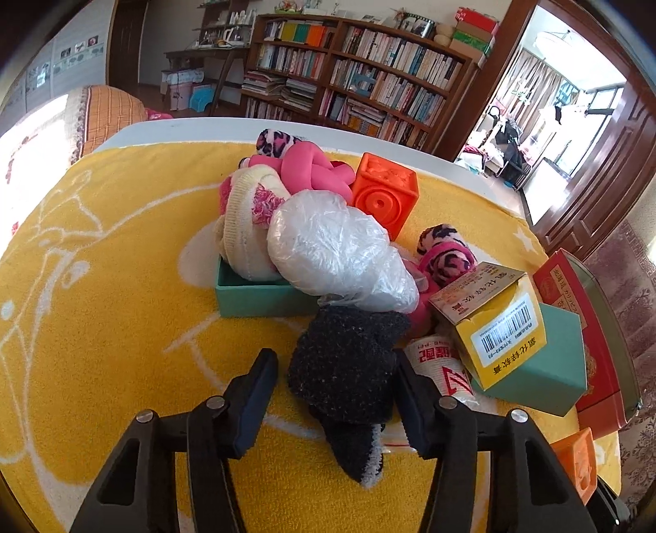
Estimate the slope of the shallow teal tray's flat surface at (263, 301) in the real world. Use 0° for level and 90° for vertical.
89 degrees

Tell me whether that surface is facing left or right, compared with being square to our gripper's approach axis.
Right

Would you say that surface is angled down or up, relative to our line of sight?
Down

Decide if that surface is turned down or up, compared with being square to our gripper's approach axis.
Down

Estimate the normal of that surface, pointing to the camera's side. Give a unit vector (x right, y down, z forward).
[0.19, 0.73, -0.66]

